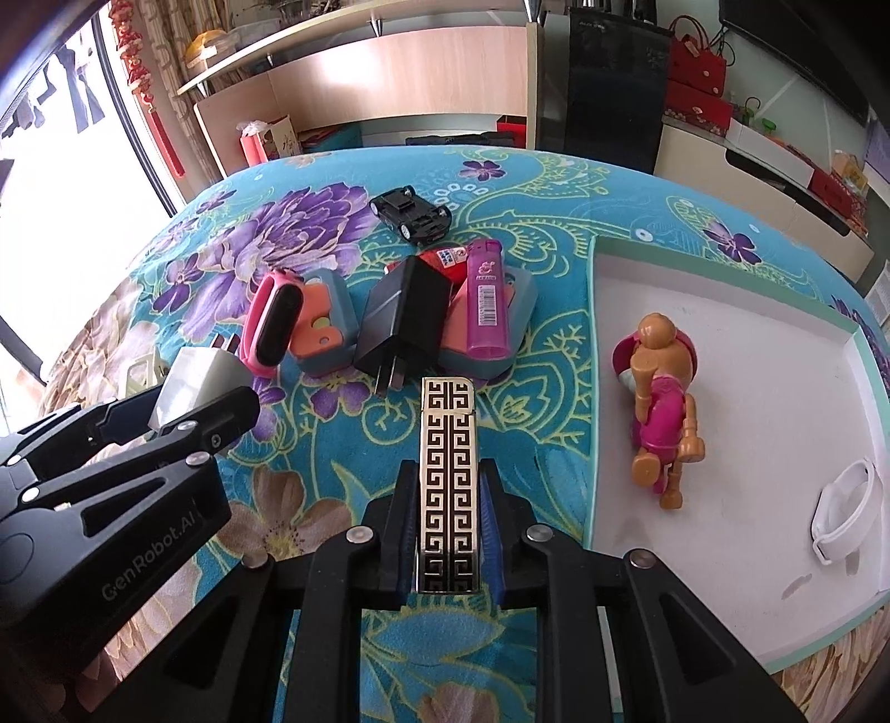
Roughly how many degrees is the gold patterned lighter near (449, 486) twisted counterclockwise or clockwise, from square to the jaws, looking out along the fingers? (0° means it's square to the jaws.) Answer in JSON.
{"direction": "counterclockwise", "degrees": 1}
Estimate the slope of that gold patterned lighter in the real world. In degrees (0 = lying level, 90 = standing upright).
4 deg.
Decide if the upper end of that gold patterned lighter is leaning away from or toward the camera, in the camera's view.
Away.
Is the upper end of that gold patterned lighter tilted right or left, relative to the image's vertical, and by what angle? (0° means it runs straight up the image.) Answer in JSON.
{"direction": "left", "degrees": 1}
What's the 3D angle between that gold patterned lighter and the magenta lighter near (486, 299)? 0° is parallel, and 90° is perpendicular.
5 deg.
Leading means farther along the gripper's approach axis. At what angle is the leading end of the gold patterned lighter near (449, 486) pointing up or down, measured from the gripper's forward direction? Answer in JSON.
{"direction": "up", "degrees": 48}
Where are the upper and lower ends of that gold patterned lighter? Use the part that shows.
(447, 377) and (450, 594)
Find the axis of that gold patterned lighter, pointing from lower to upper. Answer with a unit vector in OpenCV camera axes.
x=-0.01, y=-0.86, z=0.51
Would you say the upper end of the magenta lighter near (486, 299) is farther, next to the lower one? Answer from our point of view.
Yes.
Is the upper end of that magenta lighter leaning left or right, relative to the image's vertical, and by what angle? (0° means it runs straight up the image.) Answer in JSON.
{"direction": "left", "degrees": 3}
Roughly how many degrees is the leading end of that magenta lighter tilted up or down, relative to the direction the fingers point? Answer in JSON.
{"direction": "up", "degrees": 45}
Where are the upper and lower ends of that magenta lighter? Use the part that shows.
(483, 239) and (489, 359)
